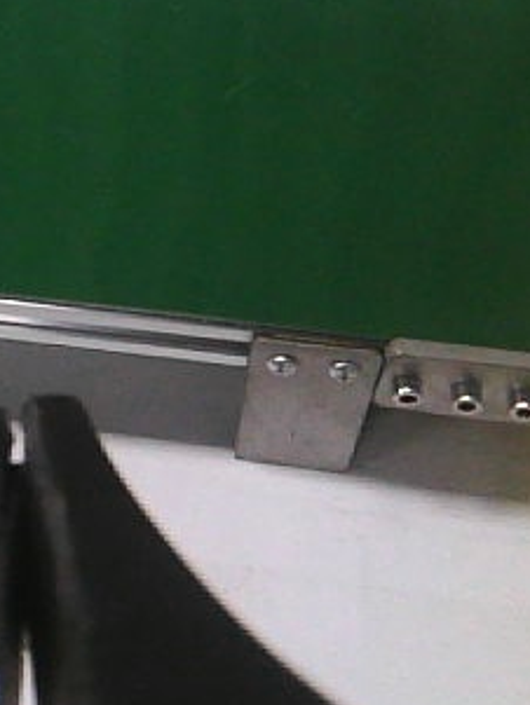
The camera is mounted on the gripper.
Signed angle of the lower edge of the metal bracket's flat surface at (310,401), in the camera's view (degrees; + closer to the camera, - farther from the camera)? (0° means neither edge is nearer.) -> -60
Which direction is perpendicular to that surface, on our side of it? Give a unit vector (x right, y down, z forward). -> (-0.07, 0.84, -0.53)
